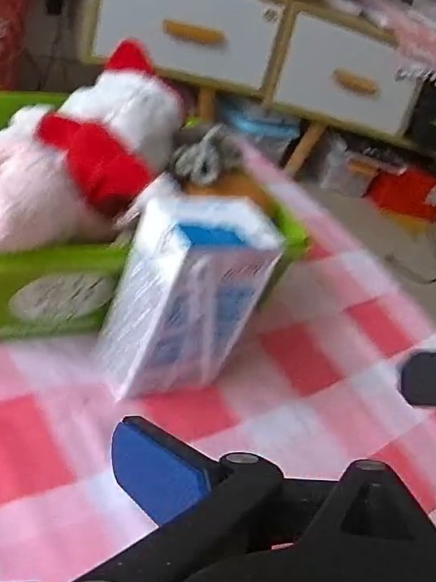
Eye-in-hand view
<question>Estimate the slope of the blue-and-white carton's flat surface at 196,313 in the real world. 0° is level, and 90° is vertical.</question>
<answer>88°</answer>
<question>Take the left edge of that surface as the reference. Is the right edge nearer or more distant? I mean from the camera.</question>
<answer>more distant</answer>
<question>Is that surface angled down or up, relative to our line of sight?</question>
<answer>down</answer>
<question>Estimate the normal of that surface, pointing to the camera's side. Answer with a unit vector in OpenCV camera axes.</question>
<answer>[0.49, 0.65, -0.58]</answer>
